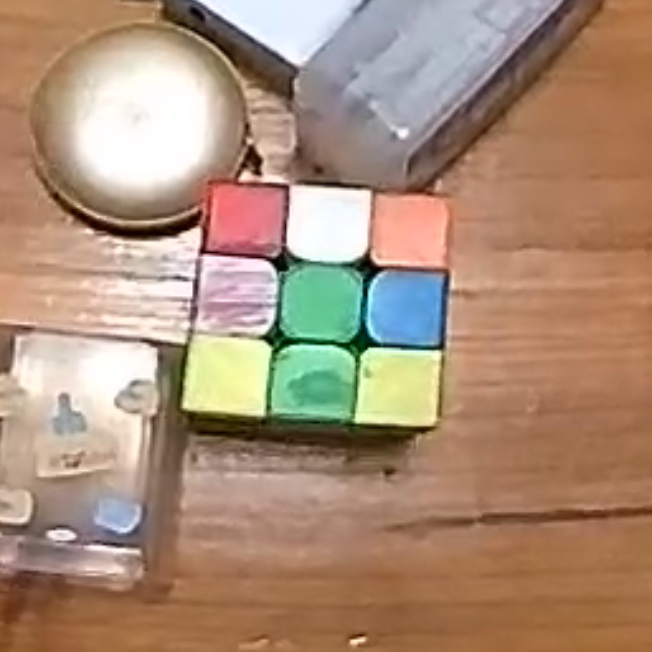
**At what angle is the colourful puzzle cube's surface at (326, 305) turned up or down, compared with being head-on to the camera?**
up by 7 deg

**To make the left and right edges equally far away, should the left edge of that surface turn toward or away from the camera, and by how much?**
turn it away from the camera by 3 deg

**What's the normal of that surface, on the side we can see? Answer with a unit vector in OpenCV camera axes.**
[0.05, -0.10, -0.99]

